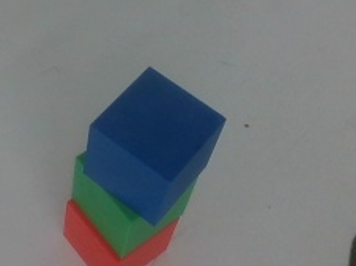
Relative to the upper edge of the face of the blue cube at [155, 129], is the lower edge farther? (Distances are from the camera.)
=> no
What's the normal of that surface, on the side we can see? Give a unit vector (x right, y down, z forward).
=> x=0.14, y=-0.53, z=-0.84
